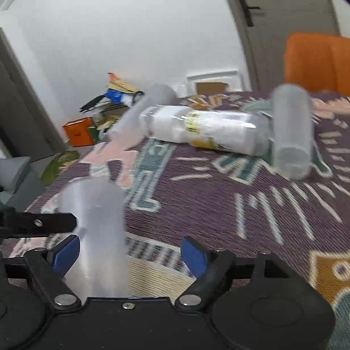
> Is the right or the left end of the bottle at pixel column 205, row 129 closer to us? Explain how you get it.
Ends: right column 270, row 141; left column 139, row 121
Axis, left to right (right, down, forward): x=0.77, y=0.25, z=-0.59
Result: Right
